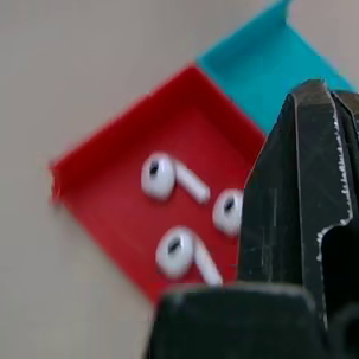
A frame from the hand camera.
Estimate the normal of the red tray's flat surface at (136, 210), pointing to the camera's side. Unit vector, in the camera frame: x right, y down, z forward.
x=0.08, y=-0.22, z=-0.97
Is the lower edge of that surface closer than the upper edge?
yes
